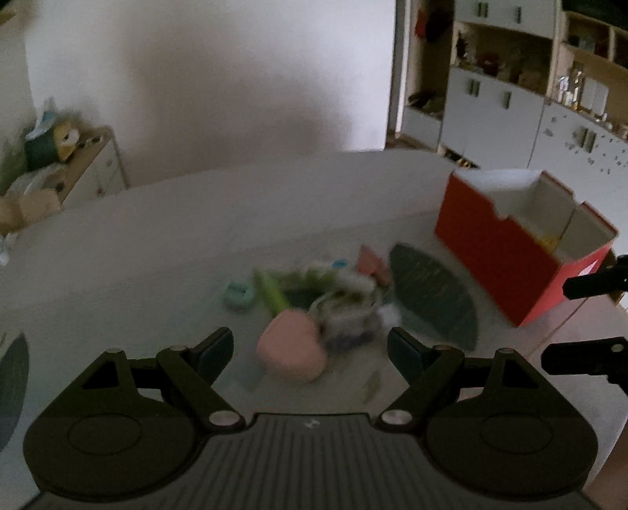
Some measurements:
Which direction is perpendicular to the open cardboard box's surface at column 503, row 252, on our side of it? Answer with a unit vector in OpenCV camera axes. x=-0.95, y=0.18, z=-0.24
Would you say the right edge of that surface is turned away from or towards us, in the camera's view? Towards.
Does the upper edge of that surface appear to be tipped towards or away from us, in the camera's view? Towards.
